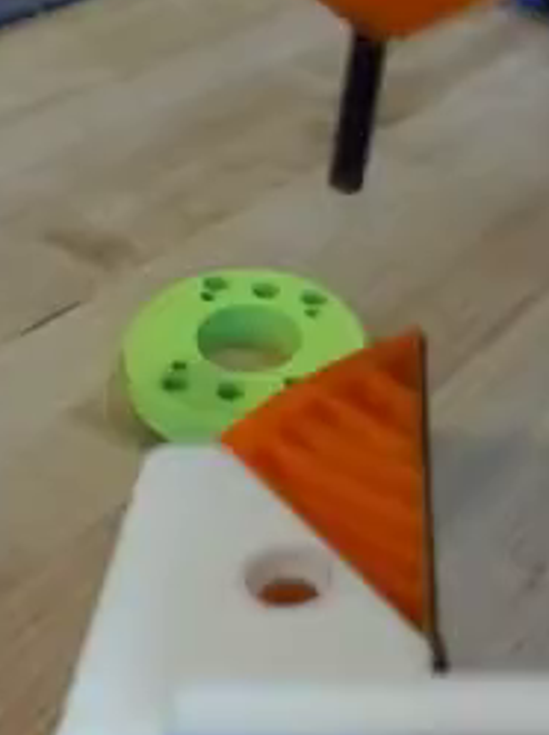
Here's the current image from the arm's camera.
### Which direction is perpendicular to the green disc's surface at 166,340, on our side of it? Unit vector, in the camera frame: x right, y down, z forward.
[0.00, -0.74, -0.68]

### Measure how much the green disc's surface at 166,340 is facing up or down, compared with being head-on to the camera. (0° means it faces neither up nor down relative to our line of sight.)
49 deg up

